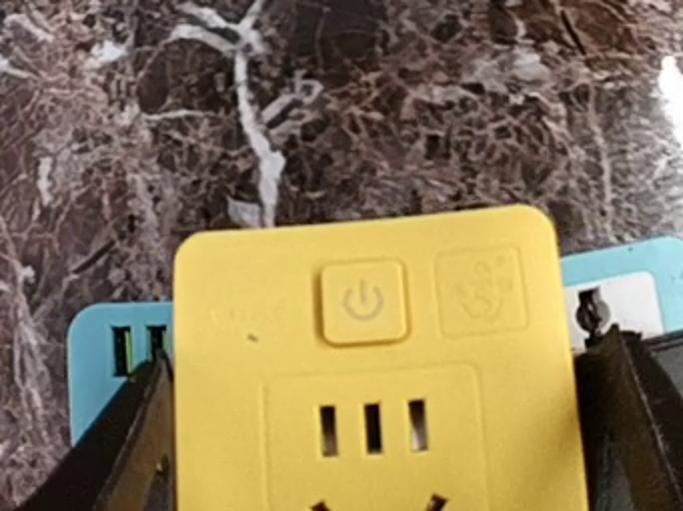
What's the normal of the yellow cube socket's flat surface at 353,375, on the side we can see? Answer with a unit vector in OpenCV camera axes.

x=-0.08, y=-0.26, z=-0.96

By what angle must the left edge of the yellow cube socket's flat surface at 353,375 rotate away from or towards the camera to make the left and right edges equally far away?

turn it 4 degrees towards the camera

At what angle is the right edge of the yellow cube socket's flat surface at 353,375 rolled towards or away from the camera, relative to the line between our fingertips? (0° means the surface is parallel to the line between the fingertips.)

4 degrees towards the camera

